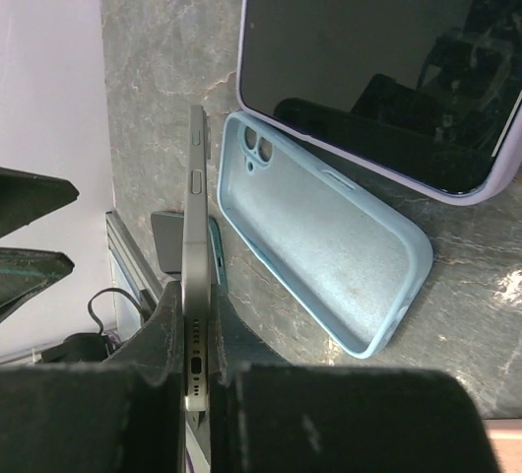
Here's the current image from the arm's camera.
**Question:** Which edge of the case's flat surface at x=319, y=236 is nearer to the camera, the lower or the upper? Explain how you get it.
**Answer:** Normal (right, down, forward): (-0.82, 0.20, -0.53)
Result: upper

